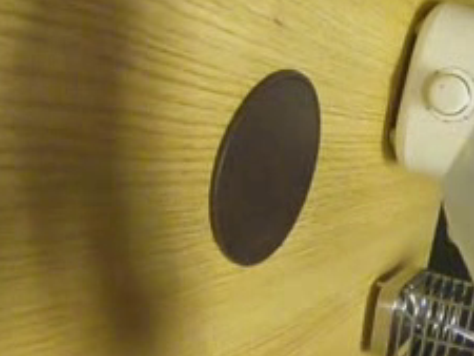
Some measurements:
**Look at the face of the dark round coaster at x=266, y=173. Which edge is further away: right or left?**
the right edge

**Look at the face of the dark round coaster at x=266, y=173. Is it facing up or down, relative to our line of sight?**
down

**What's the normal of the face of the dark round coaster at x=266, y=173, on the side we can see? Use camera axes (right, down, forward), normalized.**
x=0.81, y=0.24, z=-0.54

